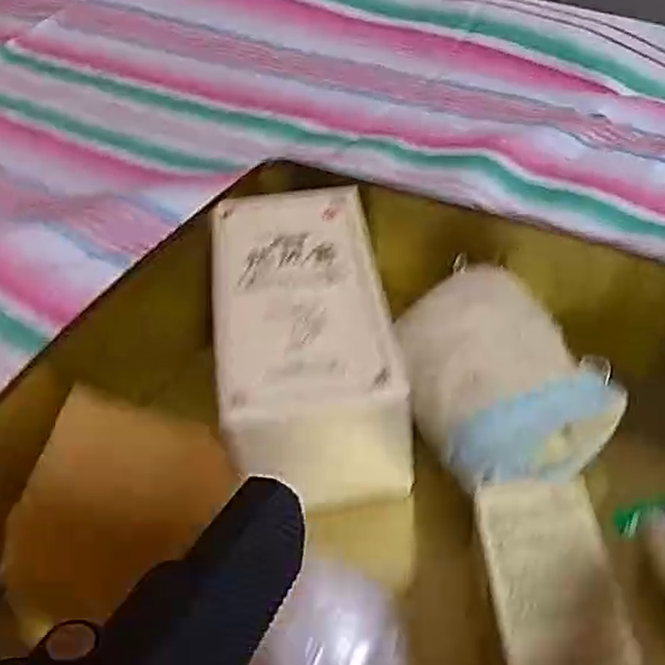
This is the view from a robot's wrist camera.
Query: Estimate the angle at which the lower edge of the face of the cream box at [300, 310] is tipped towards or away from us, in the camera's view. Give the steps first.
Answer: Normal (right, down, forward): [-0.06, -0.69, -0.72]
Result: 45 degrees towards
